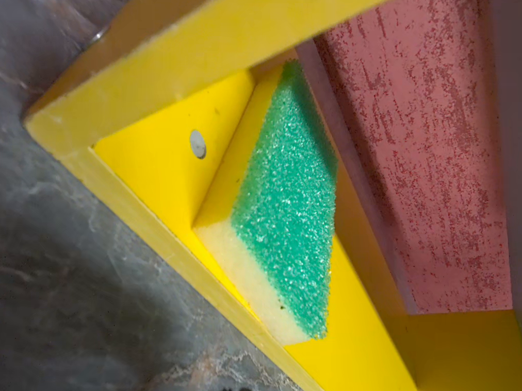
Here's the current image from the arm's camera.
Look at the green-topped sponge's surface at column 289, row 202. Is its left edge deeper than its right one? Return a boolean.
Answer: False
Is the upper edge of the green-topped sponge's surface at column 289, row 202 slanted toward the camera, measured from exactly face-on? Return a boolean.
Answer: False
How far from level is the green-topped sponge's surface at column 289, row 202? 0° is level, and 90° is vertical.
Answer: 3 deg.
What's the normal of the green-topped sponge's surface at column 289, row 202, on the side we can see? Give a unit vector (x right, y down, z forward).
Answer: x=0.84, y=-0.23, z=-0.49
